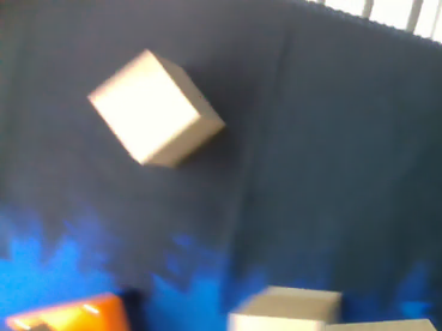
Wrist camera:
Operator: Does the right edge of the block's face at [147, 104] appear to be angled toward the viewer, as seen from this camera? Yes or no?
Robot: yes
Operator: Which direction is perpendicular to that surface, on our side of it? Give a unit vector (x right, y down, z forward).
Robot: (-0.32, -0.01, -0.95)
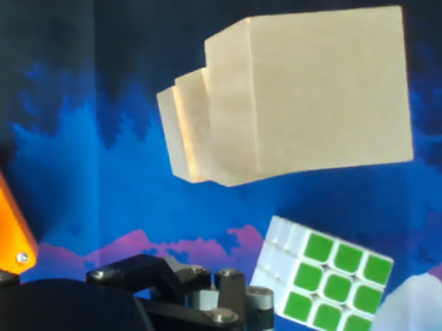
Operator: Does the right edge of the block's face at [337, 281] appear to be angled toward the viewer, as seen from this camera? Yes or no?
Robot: no
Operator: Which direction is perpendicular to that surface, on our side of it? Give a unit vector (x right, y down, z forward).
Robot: (0.26, 0.05, -0.97)
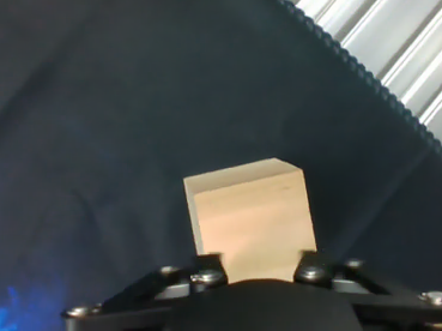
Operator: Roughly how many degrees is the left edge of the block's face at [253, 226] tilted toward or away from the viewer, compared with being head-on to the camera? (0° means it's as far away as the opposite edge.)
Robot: 13 deg toward the viewer
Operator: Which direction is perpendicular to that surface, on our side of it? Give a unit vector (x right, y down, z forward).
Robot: (0.15, 0.13, -0.98)
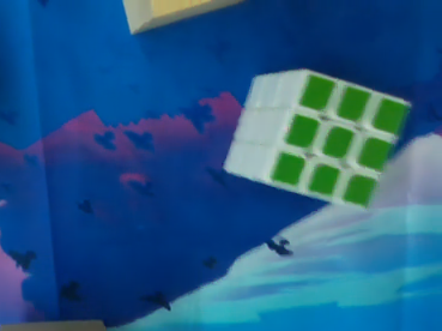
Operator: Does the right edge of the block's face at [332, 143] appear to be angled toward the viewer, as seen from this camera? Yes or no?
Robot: no
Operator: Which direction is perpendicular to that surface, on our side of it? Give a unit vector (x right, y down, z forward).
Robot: (0.33, 0.11, -0.94)
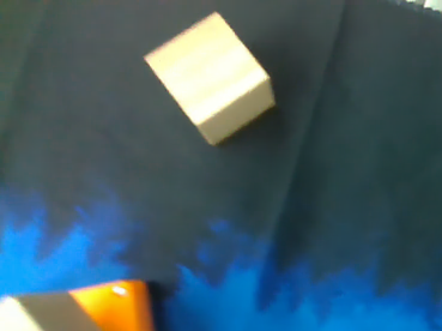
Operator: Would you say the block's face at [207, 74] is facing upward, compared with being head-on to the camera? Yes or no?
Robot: yes
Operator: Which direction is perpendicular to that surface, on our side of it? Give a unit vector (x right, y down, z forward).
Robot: (-0.16, -0.20, -0.97)
